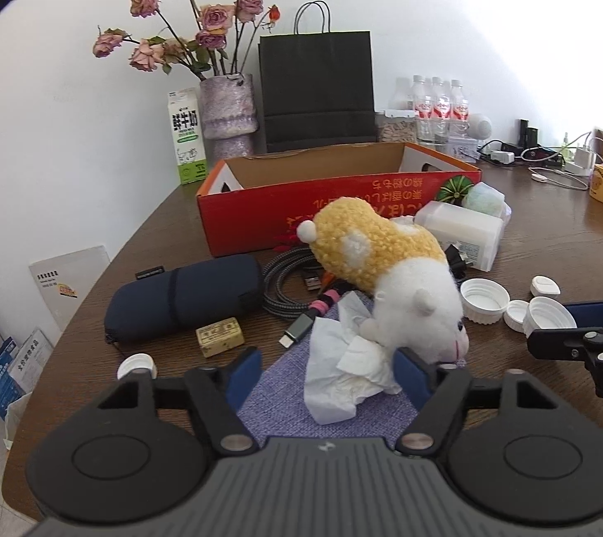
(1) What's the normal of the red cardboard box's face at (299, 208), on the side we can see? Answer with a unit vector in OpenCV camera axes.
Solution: (0.13, 0.55, -0.82)
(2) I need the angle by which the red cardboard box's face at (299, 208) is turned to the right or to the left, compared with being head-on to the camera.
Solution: 8° to the right
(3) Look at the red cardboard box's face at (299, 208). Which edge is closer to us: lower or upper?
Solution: the upper edge
